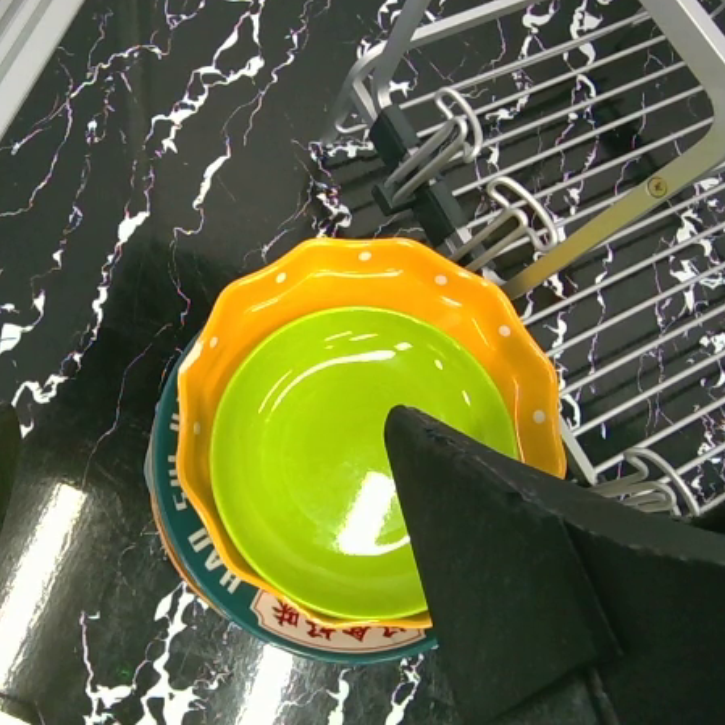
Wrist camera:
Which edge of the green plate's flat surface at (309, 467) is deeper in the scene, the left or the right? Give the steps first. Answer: Normal (right, down, forward): (0.29, -0.18, -0.94)
Result: right
